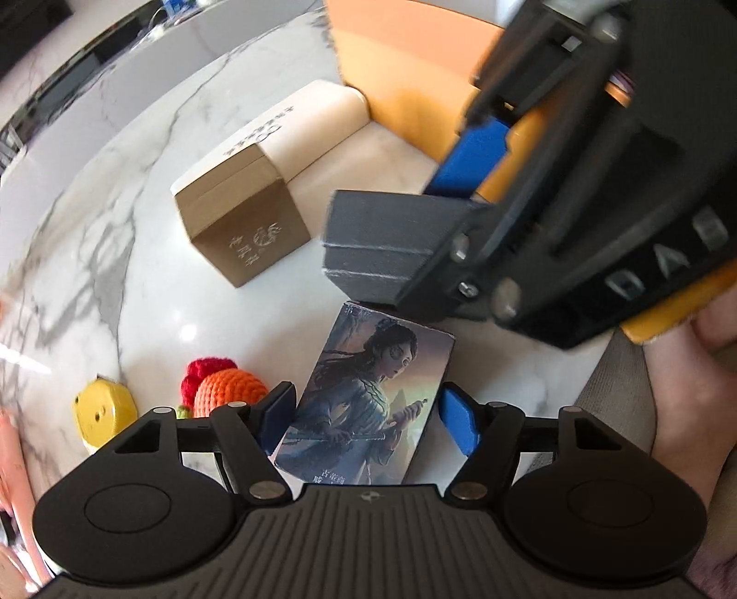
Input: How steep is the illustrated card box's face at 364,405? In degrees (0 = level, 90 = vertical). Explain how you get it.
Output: Normal (right, down, forward): (-0.19, -0.27, -0.95)
Up: (-0.12, -0.41, -0.90)
Result: 9°
